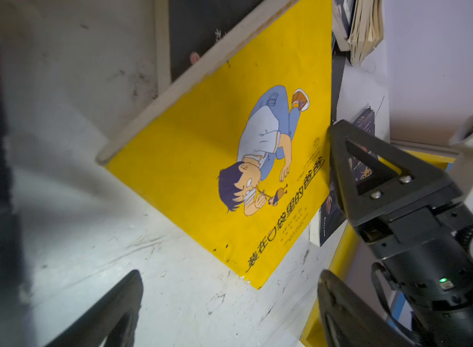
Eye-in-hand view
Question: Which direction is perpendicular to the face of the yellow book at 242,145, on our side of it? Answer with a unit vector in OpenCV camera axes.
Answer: [0.63, 0.40, -0.66]

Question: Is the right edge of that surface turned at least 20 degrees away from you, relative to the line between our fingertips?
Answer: Yes

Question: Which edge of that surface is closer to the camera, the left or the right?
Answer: Left

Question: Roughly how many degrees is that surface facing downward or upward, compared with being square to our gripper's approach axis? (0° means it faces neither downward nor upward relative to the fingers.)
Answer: Down by 3 degrees

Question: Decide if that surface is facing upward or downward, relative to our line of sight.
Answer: Down

